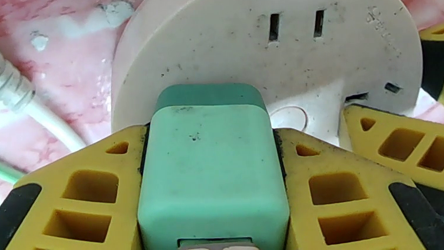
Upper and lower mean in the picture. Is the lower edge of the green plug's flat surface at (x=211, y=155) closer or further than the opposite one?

closer

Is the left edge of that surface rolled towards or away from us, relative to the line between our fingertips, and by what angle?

away by 2°

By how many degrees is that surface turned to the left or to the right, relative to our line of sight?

left by 2°

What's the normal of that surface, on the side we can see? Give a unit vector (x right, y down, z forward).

(-0.01, -0.80, -0.60)

